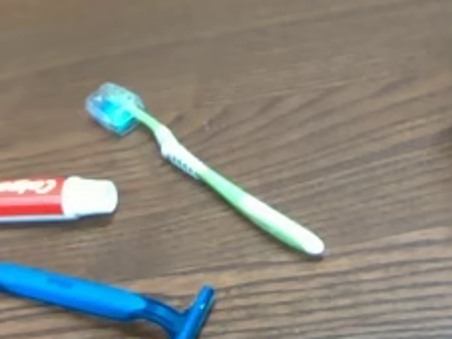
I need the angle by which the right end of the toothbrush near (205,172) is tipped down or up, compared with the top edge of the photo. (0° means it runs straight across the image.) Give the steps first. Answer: Ends: right (319,258); left (95,88)
Result: 37 degrees down
